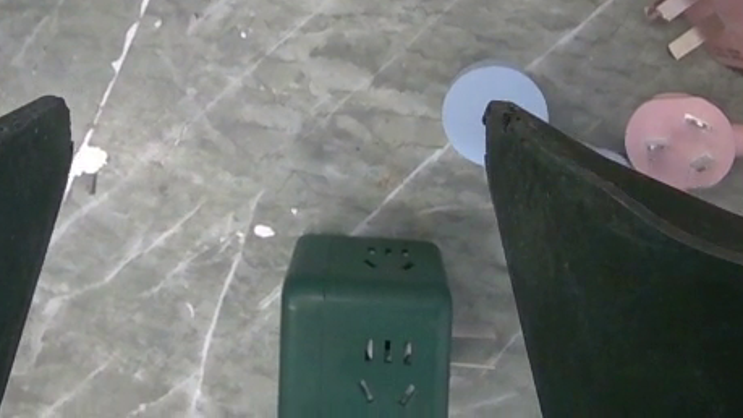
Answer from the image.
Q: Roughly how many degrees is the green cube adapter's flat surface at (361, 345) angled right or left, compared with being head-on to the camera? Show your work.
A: Normal (right, down, forward): [0.00, 0.25, -0.97]
Result: Left by 1°.
